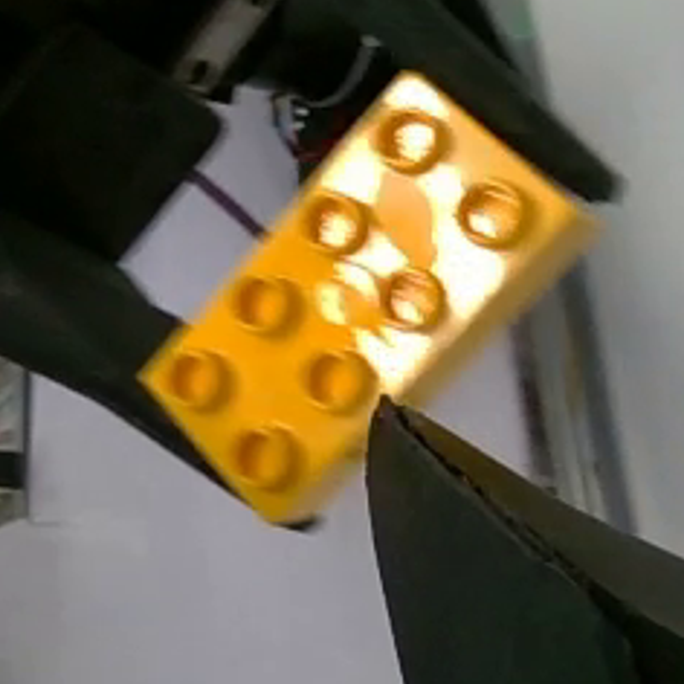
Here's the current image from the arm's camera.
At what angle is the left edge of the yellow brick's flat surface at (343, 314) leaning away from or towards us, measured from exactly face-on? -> 21 degrees away.
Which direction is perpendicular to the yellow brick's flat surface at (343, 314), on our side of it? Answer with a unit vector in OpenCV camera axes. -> [-0.36, -0.05, -0.93]
